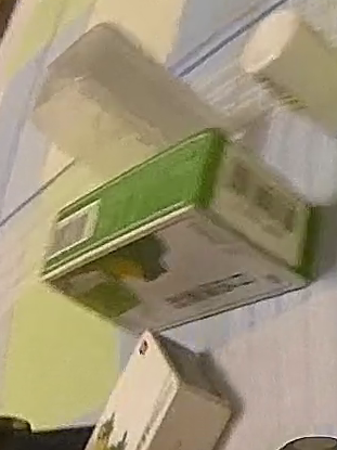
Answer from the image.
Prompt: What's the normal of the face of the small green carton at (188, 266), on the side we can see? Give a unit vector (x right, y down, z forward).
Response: (-0.26, 0.85, -0.46)

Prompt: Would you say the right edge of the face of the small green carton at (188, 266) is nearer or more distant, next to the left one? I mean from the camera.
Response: nearer

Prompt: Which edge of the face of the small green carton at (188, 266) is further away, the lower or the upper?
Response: lower

